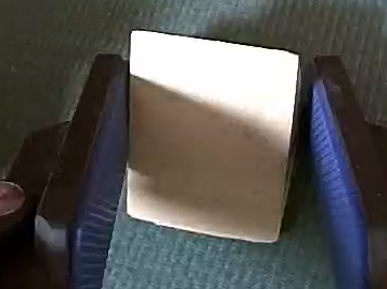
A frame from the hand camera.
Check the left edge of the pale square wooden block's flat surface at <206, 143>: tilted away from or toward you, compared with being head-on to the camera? Away.
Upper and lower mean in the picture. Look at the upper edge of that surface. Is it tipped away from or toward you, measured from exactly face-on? Toward.
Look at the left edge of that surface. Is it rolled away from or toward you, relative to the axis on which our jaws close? Away.
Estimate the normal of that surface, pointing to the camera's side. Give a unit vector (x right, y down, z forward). (-0.28, 0.43, -0.86)
